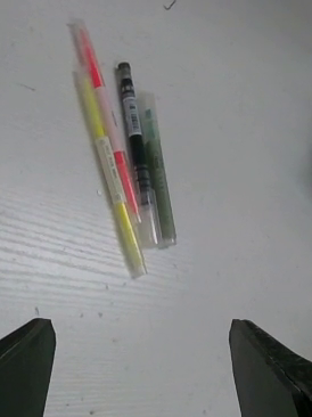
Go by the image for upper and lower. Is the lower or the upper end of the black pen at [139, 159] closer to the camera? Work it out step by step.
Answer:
Ends: upper [122, 63]; lower [155, 247]
Axis, lower to upper (right, down, forward): [-0.17, -0.97, 0.16]
Result: Lower
